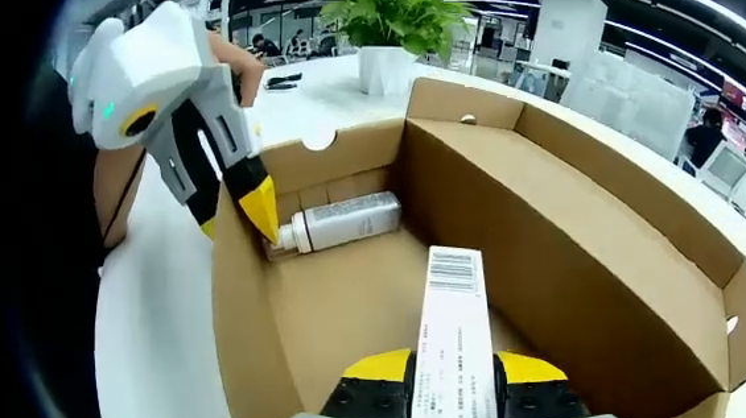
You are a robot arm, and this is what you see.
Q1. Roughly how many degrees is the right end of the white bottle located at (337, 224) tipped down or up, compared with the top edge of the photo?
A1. Up by 16 degrees.

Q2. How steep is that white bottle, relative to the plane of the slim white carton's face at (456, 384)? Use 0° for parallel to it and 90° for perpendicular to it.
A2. 7 degrees.

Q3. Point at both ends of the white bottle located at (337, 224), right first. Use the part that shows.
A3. (400, 207) and (275, 243)

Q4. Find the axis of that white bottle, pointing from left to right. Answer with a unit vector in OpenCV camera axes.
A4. x=0.95, y=-0.25, z=0.19

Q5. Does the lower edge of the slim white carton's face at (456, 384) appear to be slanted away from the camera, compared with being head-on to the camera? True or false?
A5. False.

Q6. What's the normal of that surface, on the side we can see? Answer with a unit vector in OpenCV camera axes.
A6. x=-0.01, y=-0.89, z=-0.46

